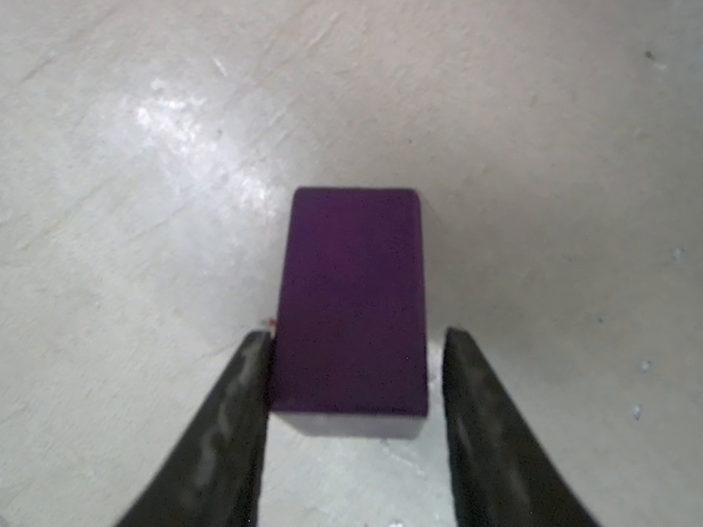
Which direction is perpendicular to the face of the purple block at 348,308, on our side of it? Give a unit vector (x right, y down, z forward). [-0.01, -0.30, -0.96]
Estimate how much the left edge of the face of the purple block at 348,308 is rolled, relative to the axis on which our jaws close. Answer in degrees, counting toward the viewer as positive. 0
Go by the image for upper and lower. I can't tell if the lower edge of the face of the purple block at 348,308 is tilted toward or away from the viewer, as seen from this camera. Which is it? toward the viewer
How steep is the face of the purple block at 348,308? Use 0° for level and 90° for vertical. 42 degrees
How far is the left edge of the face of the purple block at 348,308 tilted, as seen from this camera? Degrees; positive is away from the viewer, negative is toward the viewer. 1
